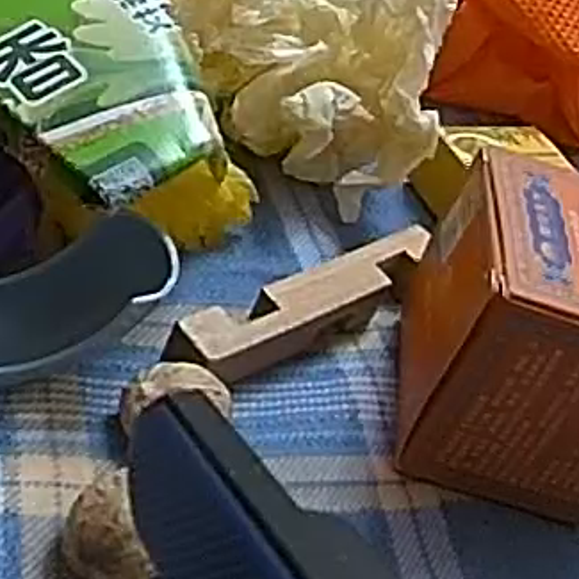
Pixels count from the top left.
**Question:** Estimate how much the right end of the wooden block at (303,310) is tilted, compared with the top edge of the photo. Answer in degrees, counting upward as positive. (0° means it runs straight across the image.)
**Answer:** 27

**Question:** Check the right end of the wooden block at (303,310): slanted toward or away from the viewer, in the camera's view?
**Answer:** away

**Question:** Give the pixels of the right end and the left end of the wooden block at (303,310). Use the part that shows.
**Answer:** (432,242) and (171,373)

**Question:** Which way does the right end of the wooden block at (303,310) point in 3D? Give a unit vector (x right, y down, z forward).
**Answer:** [0.64, -0.28, 0.72]

